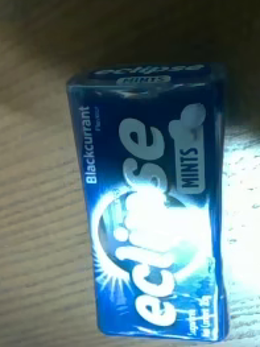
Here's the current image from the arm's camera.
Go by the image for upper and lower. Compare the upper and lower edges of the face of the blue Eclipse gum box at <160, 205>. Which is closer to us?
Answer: The upper edge
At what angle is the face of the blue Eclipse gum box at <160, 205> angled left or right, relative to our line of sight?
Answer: Left by 7 deg
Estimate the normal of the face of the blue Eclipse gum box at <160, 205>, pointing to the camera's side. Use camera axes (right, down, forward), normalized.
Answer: [-0.18, 0.42, -0.89]
